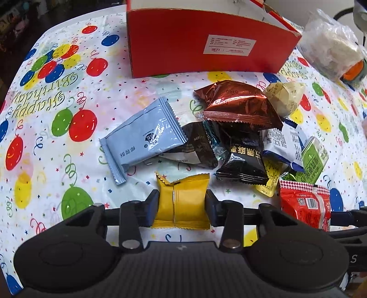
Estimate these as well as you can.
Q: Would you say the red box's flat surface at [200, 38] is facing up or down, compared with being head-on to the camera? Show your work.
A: Normal (right, down, forward): [0.25, 0.91, -0.32]
Result: Down.
